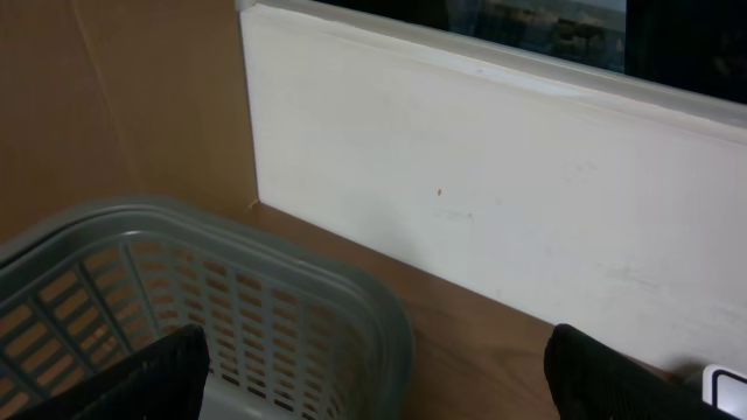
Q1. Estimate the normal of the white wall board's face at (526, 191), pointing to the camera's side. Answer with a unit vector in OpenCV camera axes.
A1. (-0.41, 0.54, -0.73)

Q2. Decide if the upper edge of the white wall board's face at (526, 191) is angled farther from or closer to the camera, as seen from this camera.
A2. closer

